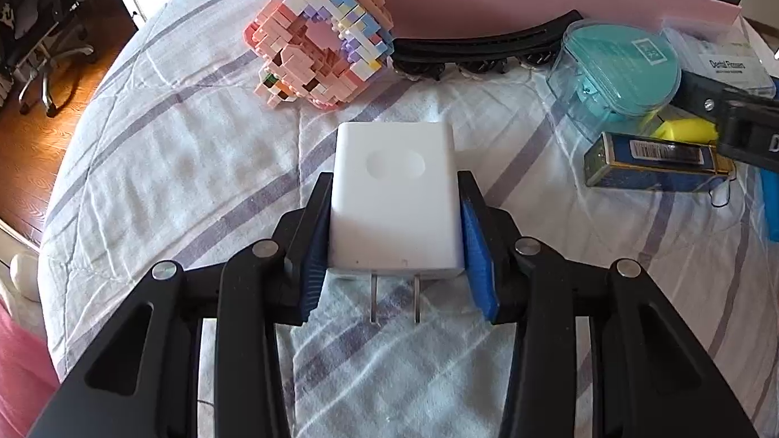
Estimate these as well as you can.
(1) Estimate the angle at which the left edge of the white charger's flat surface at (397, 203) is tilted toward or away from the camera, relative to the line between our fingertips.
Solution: 2° away from the camera
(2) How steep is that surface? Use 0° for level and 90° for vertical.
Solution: 3°
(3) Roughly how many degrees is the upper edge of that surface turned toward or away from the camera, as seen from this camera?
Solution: 20° away from the camera
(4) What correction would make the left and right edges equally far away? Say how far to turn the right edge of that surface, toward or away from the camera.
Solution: Turn it 1° away from the camera
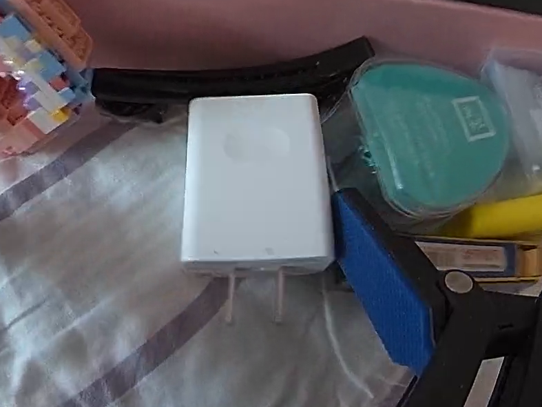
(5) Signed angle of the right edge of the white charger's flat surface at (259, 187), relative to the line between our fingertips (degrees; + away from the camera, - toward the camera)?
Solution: -9
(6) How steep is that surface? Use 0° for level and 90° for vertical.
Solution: 11°
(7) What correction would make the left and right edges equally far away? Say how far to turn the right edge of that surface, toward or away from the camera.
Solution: Turn it 6° toward the camera
